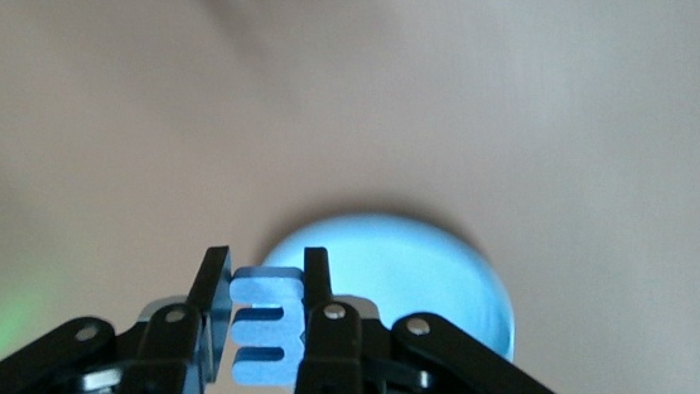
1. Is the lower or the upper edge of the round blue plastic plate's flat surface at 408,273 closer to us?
Upper.
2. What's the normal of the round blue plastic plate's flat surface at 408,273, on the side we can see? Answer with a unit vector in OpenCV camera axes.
(-0.08, 0.56, -0.82)
